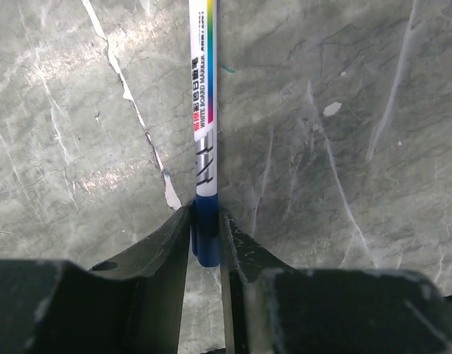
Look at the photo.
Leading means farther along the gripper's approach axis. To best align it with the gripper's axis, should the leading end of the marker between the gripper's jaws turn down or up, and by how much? turn it 60 deg down
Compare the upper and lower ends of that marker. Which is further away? lower
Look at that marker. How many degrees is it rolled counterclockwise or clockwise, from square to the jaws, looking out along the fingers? 1 deg counterclockwise
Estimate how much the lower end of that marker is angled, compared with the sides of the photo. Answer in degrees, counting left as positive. -1
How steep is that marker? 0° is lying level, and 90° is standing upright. 2 deg
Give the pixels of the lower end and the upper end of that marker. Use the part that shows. (208, 266) and (201, 0)
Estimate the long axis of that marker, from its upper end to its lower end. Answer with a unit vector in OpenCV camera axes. [0.00, 0.94, 0.35]
